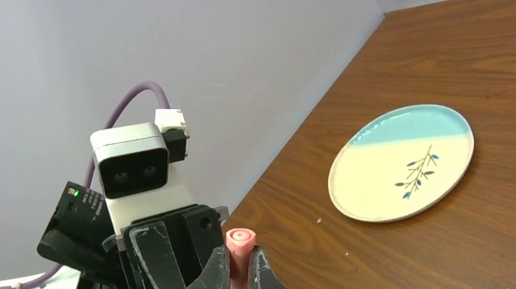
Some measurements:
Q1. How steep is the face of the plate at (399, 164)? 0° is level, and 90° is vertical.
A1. 1 degree.

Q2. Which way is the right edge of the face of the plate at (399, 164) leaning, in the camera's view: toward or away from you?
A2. Toward me.

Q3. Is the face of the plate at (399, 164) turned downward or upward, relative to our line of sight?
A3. Upward.

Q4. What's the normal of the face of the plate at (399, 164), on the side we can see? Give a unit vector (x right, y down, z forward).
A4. x=-0.62, y=-0.62, z=-0.47

